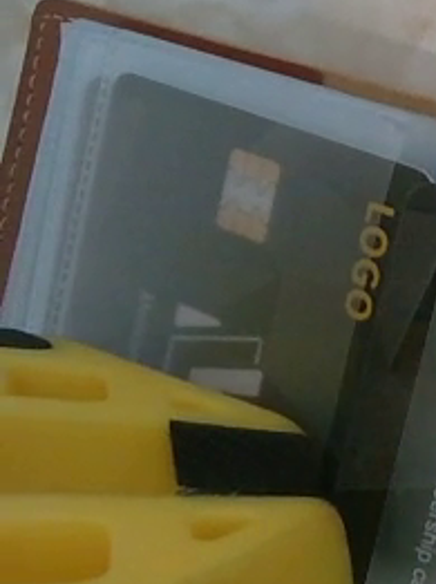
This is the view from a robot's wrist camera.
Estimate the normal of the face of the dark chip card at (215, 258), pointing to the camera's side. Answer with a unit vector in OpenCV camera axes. [-0.72, 0.02, -0.69]
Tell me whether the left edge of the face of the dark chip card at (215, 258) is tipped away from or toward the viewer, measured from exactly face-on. away from the viewer
